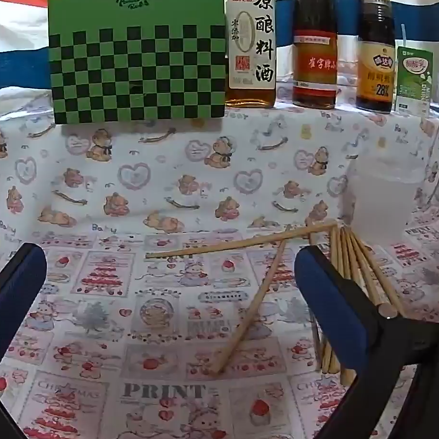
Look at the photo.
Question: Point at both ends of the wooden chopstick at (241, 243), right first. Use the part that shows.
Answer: (336, 224) and (145, 256)

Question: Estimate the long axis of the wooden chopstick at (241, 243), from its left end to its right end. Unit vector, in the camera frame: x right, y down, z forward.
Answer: [0.97, -0.12, 0.23]

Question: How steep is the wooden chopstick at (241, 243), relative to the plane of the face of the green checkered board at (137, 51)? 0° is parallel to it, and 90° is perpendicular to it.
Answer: 4°

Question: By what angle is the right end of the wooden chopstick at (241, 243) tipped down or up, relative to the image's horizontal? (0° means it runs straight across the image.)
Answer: 10° up

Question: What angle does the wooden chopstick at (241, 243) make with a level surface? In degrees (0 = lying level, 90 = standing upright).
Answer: 2°

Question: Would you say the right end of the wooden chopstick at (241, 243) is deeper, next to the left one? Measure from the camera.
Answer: yep

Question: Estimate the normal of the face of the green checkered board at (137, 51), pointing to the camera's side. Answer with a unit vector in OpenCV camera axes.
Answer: [0.20, 0.53, -0.82]

